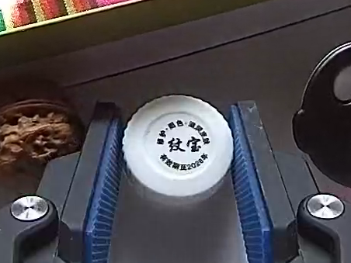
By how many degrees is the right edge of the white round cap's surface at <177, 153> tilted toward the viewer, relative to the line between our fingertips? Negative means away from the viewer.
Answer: -4
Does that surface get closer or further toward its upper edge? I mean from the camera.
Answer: further
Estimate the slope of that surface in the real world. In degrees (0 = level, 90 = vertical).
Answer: 4 degrees
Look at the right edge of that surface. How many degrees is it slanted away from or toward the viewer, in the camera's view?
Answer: 5 degrees away
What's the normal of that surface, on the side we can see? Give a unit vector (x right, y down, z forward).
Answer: (0.08, -0.27, -0.96)
